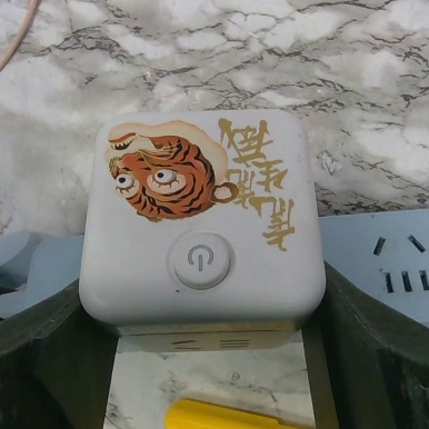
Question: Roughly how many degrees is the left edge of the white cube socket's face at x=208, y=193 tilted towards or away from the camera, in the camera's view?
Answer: 3 deg away

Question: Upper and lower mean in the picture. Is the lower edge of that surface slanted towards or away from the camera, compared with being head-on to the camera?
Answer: towards

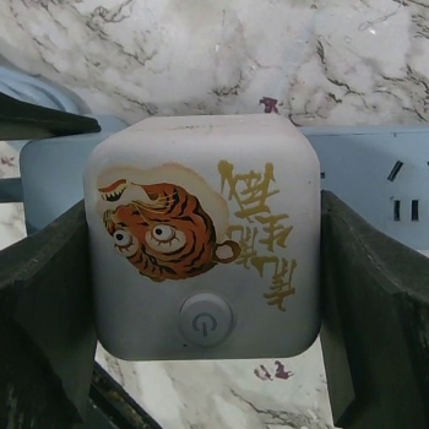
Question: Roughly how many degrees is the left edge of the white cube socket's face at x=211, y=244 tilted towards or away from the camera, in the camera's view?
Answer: 4 deg away

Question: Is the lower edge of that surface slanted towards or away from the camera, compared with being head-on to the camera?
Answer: away

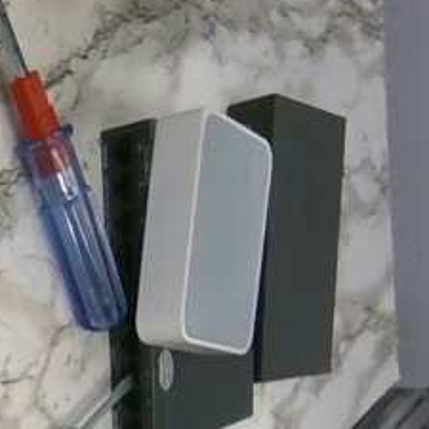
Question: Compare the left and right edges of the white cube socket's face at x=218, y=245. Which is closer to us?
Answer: left

